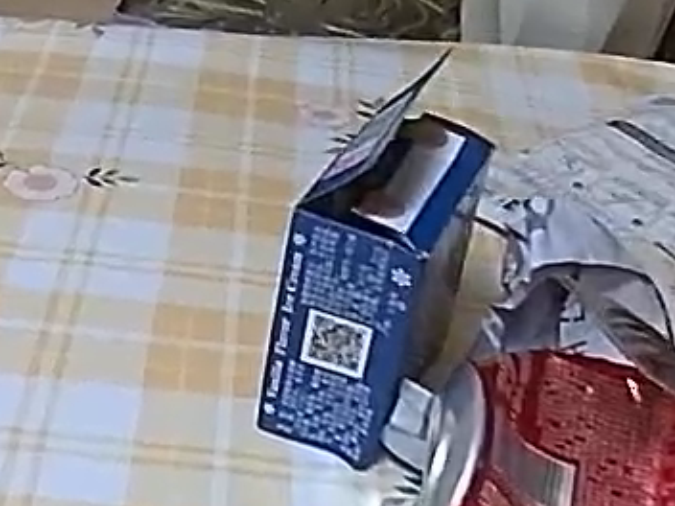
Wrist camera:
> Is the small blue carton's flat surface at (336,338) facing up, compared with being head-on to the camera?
No
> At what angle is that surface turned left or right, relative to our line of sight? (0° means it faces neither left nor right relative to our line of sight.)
23 deg left
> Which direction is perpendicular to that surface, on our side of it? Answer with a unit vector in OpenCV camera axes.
(-0.33, 0.47, -0.82)
